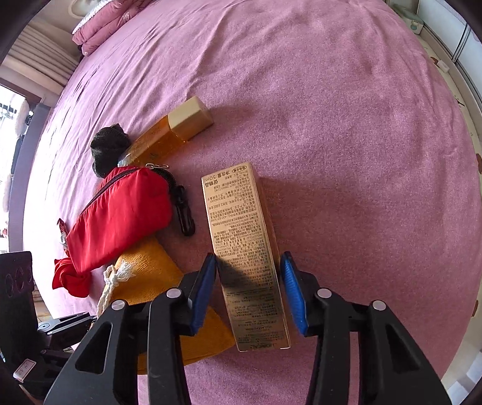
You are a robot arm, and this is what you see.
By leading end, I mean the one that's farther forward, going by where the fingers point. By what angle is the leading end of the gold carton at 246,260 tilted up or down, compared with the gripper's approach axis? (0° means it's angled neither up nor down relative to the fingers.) 62° up
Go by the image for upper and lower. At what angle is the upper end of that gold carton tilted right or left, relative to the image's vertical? 10° left
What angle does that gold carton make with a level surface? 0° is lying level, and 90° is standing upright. 2°
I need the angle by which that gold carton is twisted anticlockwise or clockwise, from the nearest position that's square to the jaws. 12° anticlockwise
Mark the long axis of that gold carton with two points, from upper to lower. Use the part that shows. 229,165 and 264,353
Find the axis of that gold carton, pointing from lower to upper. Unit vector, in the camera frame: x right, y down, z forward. [-0.17, -0.95, 0.27]
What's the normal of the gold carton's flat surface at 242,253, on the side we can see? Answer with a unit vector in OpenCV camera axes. [-0.28, -0.21, -0.94]
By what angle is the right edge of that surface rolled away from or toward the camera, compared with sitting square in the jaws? 15° toward the camera
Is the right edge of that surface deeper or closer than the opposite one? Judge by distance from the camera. closer
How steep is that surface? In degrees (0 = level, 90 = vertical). 3°
